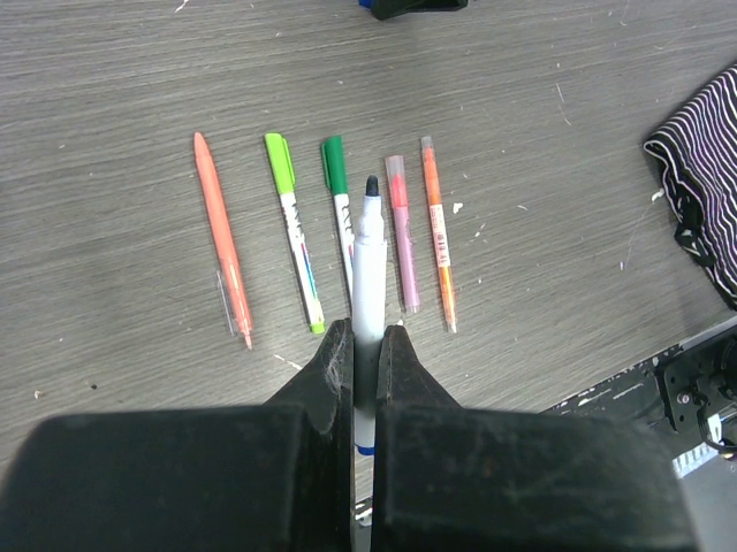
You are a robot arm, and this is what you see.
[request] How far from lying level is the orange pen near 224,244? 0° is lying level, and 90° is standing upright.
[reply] 0°.
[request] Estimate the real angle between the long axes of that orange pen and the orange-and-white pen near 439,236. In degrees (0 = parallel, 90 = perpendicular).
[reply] 4°.
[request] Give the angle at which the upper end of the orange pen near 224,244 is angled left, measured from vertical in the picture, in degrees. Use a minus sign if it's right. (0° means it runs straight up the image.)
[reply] 14
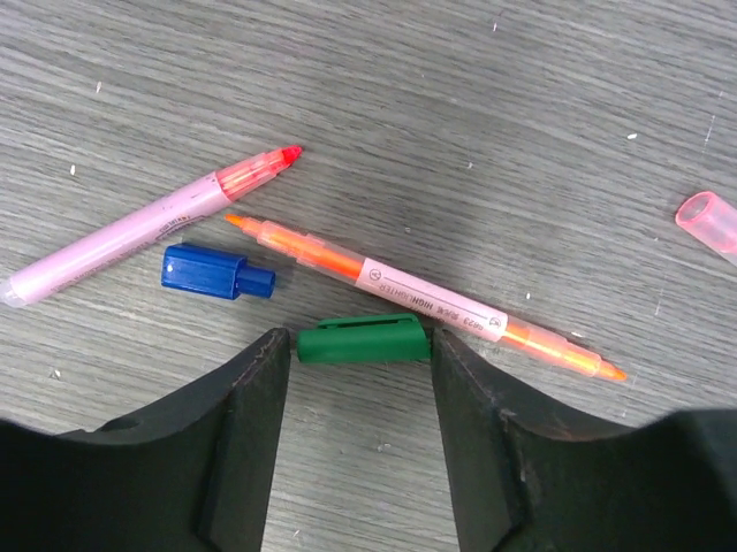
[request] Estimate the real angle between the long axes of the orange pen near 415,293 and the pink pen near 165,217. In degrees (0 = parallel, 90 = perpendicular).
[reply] 48°.
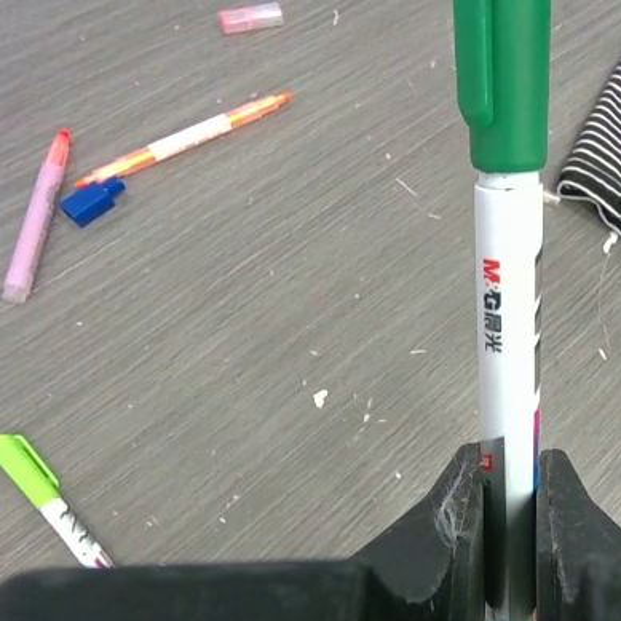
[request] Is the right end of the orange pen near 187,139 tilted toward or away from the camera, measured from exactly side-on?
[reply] Away.
